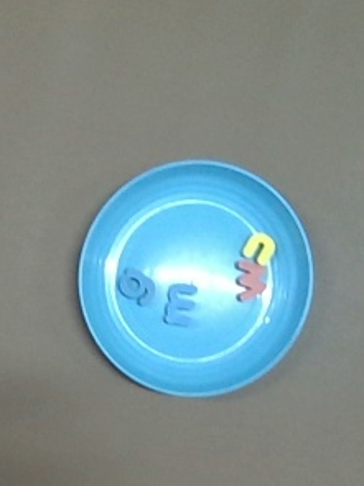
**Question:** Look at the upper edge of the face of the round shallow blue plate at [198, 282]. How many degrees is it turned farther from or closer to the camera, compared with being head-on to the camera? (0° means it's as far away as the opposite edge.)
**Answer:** Farther from the camera by 4°

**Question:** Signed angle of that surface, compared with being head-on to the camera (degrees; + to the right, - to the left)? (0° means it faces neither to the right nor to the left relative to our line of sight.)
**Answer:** 7

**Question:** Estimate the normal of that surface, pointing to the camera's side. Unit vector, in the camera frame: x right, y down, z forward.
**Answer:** x=0.10, y=-0.12, z=-0.99

